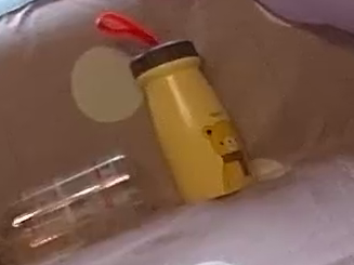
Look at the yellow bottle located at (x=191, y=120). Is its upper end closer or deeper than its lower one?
Deeper.

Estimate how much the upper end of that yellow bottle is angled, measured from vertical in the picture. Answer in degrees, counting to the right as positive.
-22

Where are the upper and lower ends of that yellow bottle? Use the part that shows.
(x=159, y=45) and (x=220, y=198)

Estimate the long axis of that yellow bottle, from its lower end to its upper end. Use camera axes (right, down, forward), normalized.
x=-0.33, y=-0.92, z=0.20

